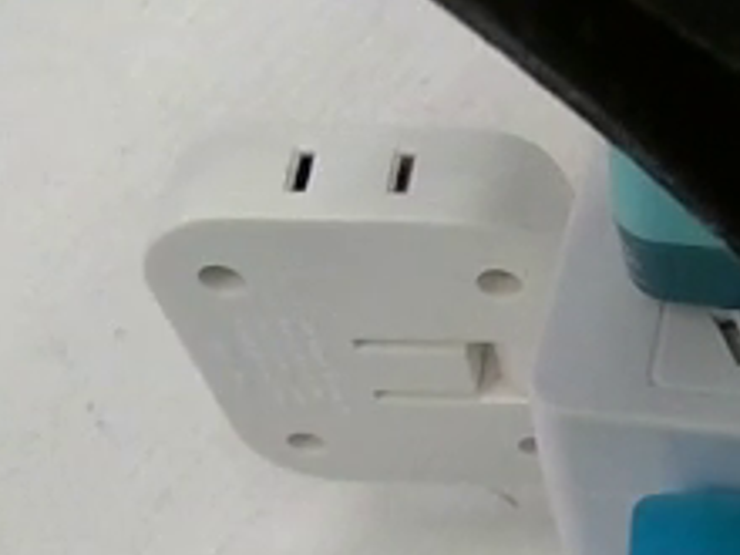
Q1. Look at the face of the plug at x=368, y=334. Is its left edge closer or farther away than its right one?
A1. farther away

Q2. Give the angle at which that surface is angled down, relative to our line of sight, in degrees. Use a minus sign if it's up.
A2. 53

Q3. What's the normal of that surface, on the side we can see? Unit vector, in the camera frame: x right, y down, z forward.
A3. x=-0.19, y=0.76, z=-0.62

